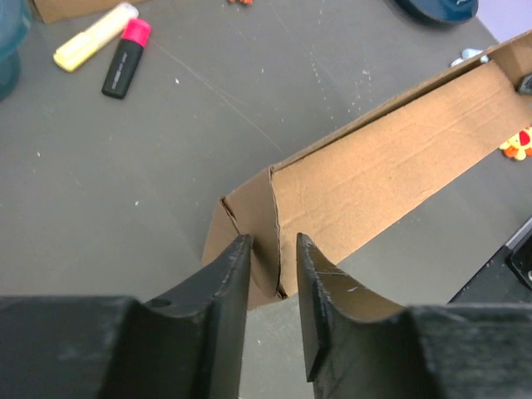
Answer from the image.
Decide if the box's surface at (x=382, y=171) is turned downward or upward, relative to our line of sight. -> upward
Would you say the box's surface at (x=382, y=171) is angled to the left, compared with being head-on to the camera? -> no
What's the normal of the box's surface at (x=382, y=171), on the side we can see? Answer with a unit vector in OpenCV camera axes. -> x=0.24, y=-0.37, z=-0.90
